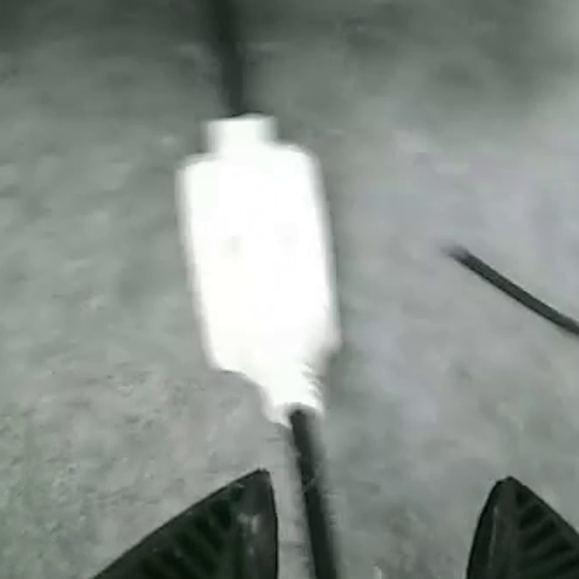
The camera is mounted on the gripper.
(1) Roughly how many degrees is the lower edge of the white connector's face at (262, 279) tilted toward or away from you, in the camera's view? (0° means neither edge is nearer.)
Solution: away by 6°
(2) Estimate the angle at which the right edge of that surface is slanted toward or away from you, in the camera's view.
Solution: away by 5°
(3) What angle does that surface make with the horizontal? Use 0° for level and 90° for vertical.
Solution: 2°
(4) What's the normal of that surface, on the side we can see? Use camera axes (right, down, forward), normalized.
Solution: [0.12, 0.12, -0.99]
